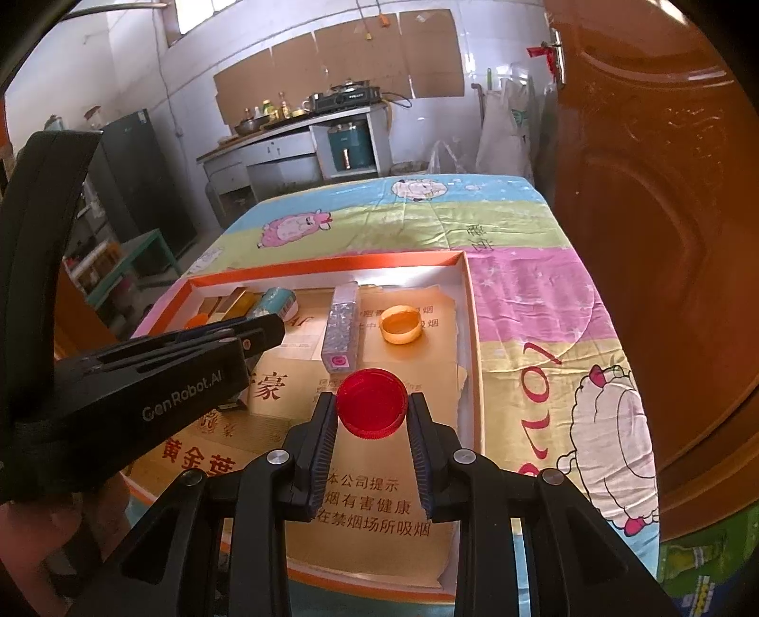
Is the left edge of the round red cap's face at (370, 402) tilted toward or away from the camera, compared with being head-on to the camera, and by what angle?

Away by 5 degrees

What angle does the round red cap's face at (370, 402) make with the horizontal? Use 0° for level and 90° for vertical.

20 degrees

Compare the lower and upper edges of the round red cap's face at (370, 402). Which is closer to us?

Lower

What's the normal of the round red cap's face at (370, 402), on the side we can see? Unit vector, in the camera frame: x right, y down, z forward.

(-0.06, -0.47, -0.88)

